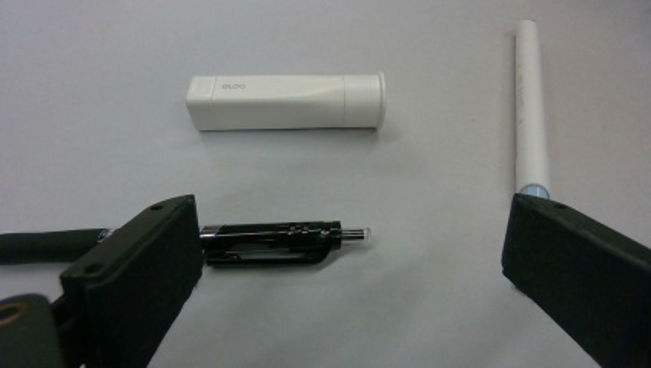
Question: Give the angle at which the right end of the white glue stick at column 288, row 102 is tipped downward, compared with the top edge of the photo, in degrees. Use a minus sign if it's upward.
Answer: 1

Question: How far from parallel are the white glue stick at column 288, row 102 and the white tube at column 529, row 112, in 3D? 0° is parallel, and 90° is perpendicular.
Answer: 73°.

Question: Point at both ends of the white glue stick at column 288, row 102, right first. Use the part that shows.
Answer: column 384, row 104 and column 186, row 100

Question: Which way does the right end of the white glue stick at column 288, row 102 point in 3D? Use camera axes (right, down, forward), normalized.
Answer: (1.00, 0.02, 0.00)

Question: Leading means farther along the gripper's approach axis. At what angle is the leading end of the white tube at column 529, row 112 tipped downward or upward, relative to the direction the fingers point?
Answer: Up by 37°.

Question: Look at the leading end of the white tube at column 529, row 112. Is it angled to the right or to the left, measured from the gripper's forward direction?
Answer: Right.

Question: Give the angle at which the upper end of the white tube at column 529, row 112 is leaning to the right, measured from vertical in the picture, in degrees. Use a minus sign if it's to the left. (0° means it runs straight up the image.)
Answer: -2

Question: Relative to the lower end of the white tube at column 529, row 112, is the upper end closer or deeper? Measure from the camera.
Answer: Deeper.

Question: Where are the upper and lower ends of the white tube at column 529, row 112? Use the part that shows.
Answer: column 526, row 19 and column 532, row 198

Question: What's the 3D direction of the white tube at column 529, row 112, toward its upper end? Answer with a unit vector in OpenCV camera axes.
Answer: (0.32, -0.77, 0.55)

